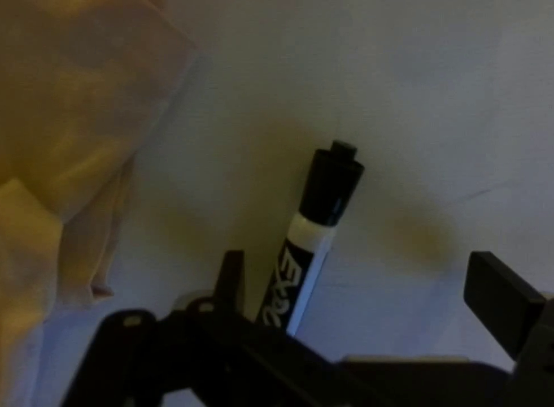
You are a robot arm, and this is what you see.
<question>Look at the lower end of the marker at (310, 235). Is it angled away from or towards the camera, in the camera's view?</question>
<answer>away</answer>
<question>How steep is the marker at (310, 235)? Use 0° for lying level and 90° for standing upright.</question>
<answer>0°</answer>
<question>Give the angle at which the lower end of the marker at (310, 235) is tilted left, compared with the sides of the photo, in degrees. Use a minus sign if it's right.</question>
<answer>20</answer>
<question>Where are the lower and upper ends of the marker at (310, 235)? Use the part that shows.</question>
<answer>(275, 331) and (344, 142)</answer>
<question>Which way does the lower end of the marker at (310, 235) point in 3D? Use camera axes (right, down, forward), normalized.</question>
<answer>x=-0.29, y=0.89, z=0.35</answer>
